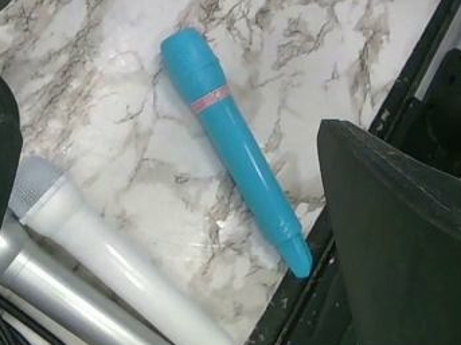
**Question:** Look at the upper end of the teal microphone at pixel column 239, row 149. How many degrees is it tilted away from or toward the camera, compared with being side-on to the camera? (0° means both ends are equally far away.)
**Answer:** 6° toward

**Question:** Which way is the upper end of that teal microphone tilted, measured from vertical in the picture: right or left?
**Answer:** left

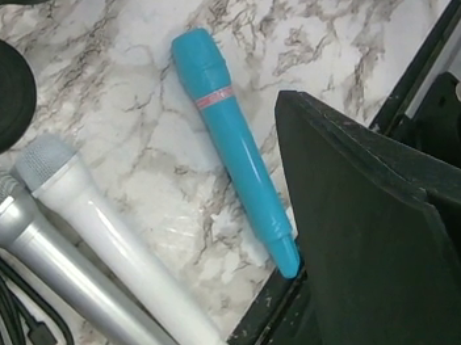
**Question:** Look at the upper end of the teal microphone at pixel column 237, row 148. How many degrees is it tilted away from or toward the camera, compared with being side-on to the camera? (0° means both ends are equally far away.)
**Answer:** 6° toward

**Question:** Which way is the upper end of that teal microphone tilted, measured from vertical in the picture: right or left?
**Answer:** left

